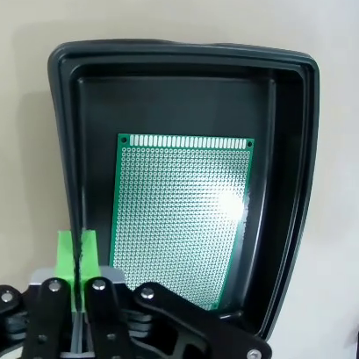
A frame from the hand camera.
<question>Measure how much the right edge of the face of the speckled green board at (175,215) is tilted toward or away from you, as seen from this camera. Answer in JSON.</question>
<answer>{"direction": "away", "degrees": 21}</answer>
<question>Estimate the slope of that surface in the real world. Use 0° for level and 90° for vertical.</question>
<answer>1°</answer>
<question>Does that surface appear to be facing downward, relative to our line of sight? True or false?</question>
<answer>true</answer>
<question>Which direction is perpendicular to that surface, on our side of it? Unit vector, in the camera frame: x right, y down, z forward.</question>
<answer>[0.35, 0.28, -0.89]</answer>
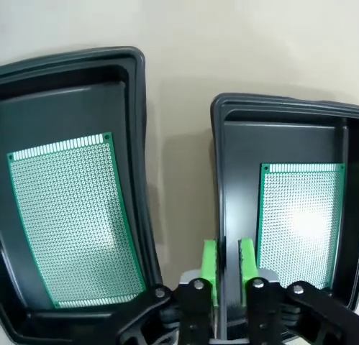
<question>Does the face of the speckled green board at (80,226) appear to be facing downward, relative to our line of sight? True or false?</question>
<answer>true</answer>
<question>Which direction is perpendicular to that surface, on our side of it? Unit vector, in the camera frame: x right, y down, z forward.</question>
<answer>[0.11, 0.13, -0.98]</answer>
